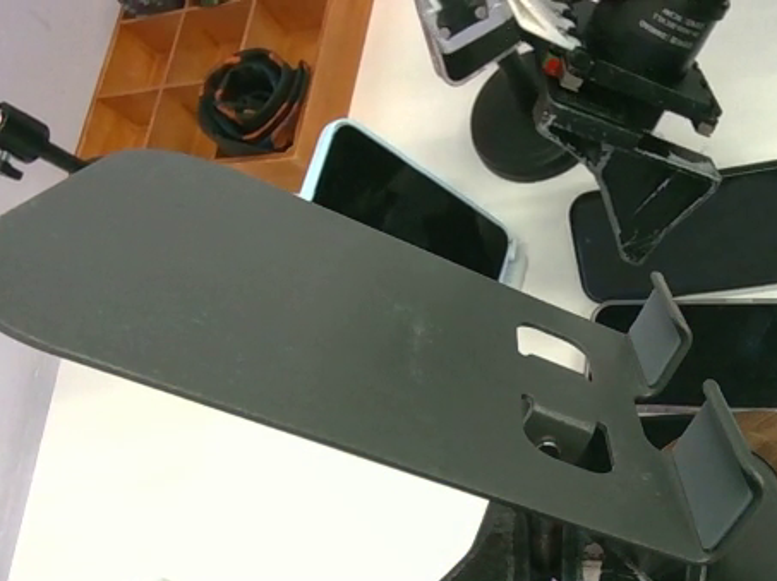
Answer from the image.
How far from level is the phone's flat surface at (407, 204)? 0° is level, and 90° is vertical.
69°
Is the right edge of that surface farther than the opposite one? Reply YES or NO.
YES
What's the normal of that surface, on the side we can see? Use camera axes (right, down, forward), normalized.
x=0.57, y=-0.06, z=-0.82
